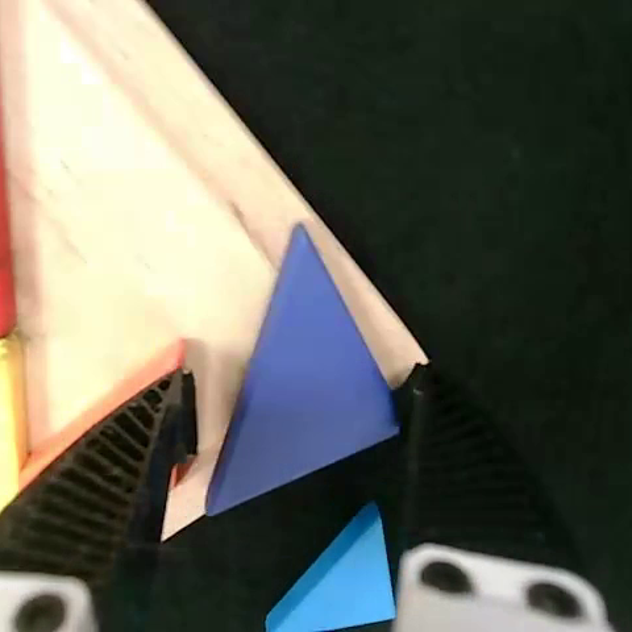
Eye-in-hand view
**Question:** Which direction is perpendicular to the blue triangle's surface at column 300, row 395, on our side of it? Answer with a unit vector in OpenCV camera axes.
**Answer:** [0.14, 0.38, -0.91]

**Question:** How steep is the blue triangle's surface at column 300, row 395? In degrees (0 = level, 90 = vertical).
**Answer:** 2 degrees

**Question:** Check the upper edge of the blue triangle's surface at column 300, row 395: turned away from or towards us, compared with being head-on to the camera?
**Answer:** towards

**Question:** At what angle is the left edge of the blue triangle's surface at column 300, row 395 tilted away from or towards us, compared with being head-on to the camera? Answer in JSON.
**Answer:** {"direction": "towards", "degrees": 8}

